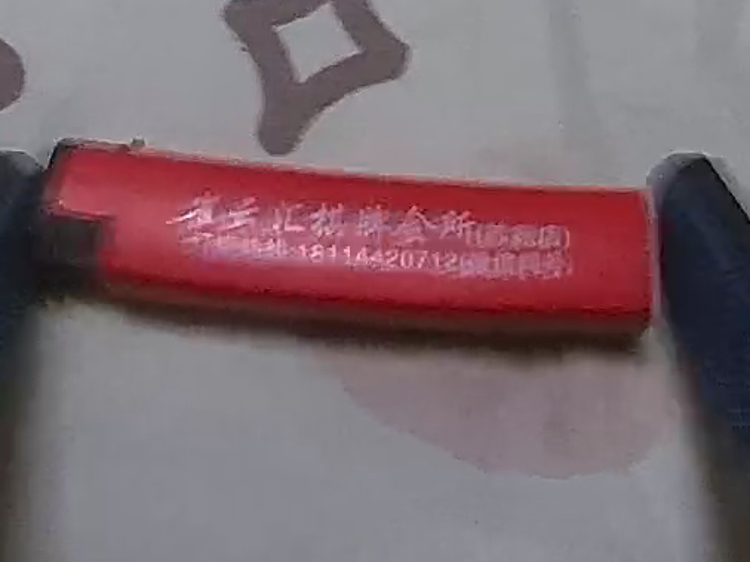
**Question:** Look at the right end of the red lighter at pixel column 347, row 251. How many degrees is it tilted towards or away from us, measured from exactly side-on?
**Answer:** 3° towards us

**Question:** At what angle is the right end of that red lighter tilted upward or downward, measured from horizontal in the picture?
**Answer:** 5° downward

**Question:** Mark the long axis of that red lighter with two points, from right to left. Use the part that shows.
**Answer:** column 655, row 265 and column 42, row 212

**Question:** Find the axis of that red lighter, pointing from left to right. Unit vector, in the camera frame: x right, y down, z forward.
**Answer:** [1.00, 0.08, -0.01]

